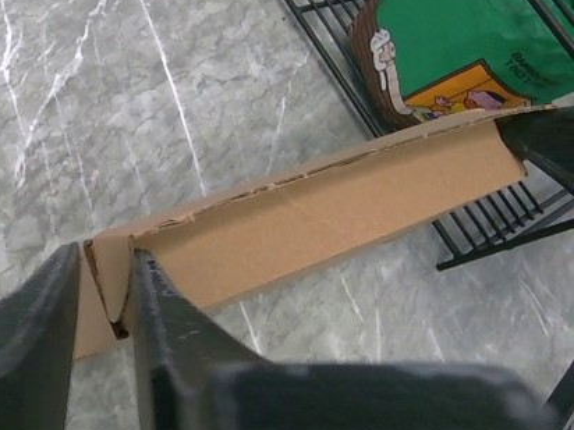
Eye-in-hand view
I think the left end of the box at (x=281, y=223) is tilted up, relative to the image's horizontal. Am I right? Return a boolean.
false
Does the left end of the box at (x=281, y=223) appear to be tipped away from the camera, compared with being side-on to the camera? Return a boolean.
false
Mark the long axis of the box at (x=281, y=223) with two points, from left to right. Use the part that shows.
(x=57, y=297) and (x=558, y=130)
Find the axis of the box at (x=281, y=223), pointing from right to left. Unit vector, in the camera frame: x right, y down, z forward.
[-0.77, 0.27, -0.57]
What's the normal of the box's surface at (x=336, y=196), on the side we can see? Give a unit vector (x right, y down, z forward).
[0.57, -0.12, -0.82]
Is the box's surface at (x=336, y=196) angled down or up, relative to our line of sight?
up
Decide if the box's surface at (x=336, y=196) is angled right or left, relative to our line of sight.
right
